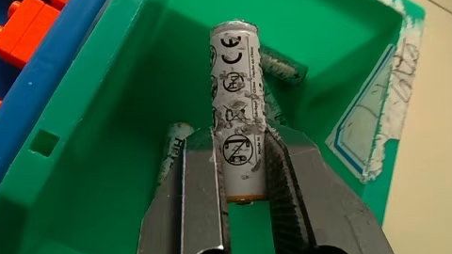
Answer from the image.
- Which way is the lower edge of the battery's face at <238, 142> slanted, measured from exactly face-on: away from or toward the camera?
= toward the camera
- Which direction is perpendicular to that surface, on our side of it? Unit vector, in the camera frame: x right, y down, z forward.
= [-0.08, -0.52, -0.85]
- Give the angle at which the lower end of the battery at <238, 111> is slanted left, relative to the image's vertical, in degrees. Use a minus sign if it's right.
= -4
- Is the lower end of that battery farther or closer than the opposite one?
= closer
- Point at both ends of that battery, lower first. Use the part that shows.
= <244, 201> and <231, 21>
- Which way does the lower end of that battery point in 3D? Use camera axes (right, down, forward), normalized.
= [0.04, 0.87, -0.48]
